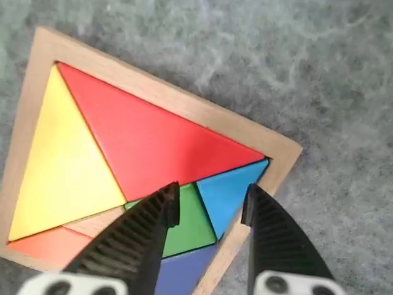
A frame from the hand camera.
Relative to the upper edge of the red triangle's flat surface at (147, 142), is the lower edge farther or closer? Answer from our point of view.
farther
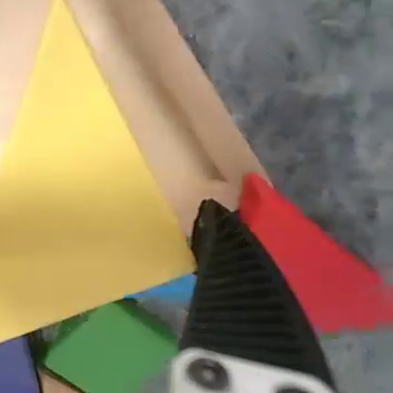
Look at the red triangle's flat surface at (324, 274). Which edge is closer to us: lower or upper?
the upper edge
